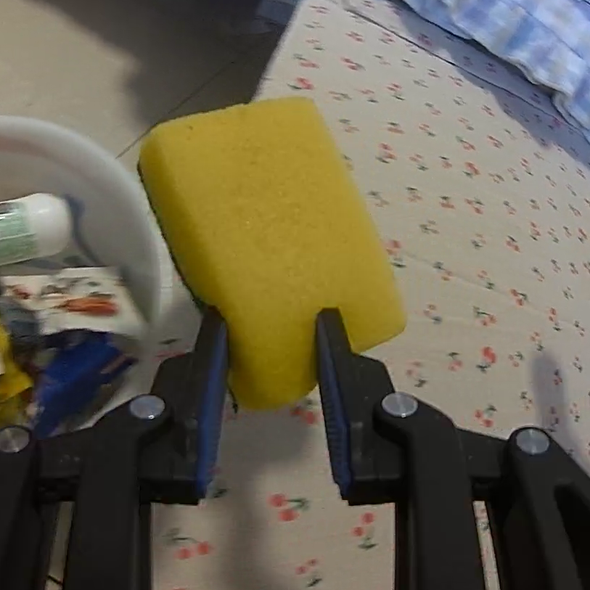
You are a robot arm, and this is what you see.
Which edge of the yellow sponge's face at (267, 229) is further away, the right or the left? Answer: the right edge
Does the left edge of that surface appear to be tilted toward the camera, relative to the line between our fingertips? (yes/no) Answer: yes
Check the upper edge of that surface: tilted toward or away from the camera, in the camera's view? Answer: away
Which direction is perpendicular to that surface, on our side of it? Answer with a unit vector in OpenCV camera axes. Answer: x=0.44, y=-0.17, z=-0.88
